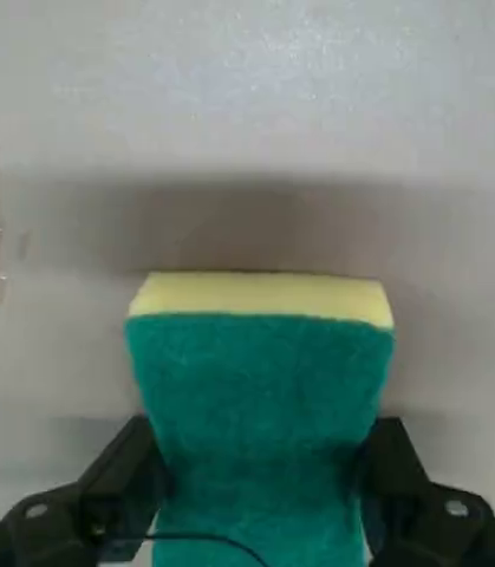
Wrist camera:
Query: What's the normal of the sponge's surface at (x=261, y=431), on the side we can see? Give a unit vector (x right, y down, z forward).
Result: x=-0.06, y=0.33, z=-0.94
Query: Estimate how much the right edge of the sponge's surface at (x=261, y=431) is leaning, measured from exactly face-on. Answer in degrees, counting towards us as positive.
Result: 2
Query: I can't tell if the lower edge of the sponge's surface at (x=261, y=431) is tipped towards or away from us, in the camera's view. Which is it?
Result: Away from us.
